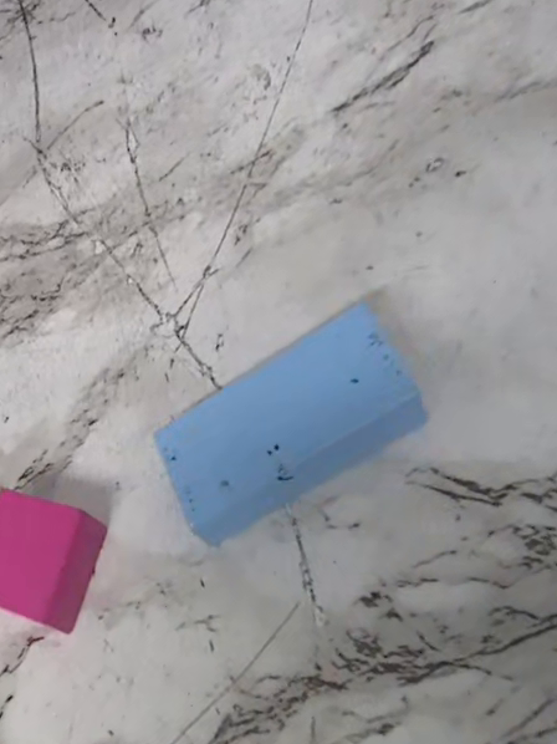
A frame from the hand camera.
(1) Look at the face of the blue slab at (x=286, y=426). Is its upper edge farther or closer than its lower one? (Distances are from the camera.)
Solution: farther
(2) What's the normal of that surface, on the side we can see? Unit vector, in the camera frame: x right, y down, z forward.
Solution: x=-0.31, y=-0.44, z=-0.84
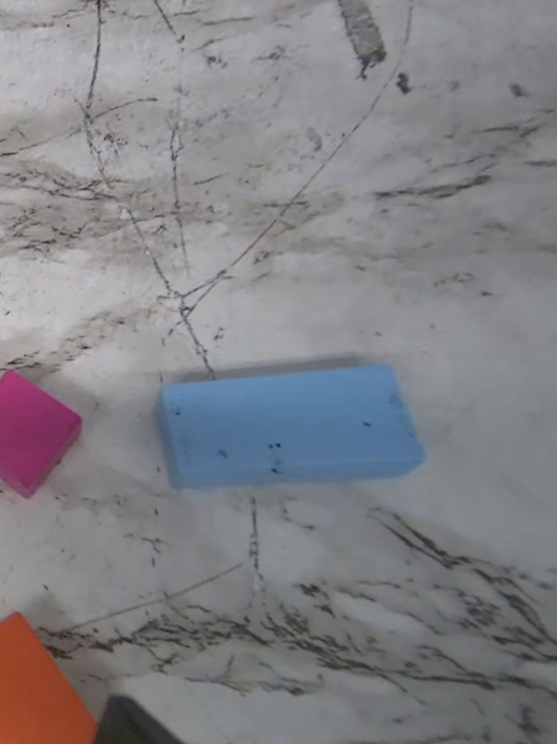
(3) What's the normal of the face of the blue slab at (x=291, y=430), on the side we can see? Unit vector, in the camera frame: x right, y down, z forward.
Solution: x=0.23, y=-0.44, z=-0.87
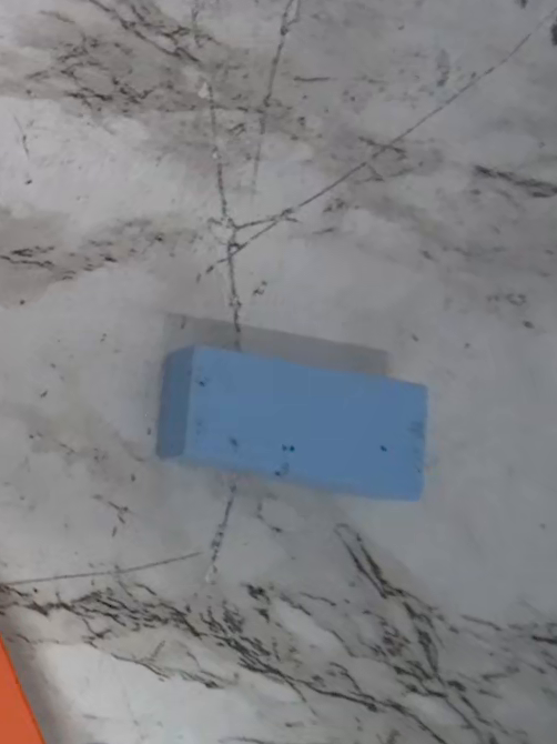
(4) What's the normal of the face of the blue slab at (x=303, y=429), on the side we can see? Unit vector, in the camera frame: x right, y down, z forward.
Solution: x=0.52, y=-0.15, z=-0.84
